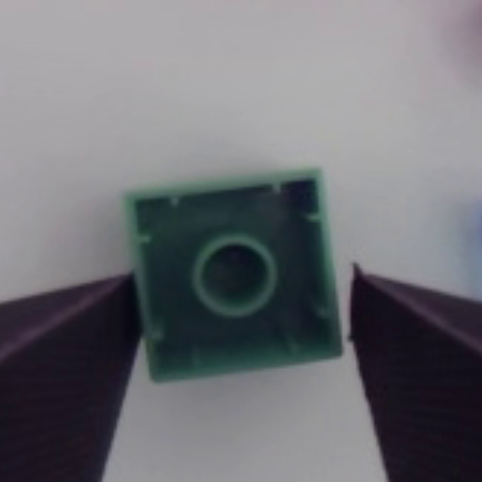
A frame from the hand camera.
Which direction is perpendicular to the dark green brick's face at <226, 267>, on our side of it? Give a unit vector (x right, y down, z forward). (0.13, 0.12, -0.98)
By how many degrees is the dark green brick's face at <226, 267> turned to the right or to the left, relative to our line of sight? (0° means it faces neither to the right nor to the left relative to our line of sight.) To the right by 6 deg.
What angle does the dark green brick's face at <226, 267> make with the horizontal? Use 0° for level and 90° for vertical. 3 deg.
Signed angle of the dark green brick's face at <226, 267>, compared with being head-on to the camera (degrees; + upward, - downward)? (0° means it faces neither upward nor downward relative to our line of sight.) -9
